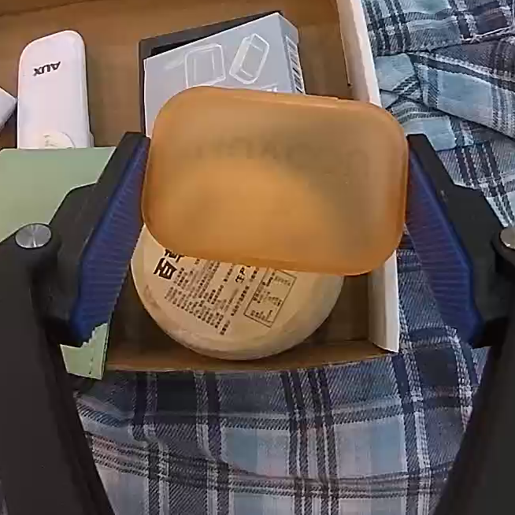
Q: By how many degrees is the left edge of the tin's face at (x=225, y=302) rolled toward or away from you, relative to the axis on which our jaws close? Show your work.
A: Normal (right, down, forward): x=-0.16, y=-0.09, z=-0.98
Line between the fingertips: x=1.00, y=0.01, z=-0.02
Result: Away by 8 degrees.
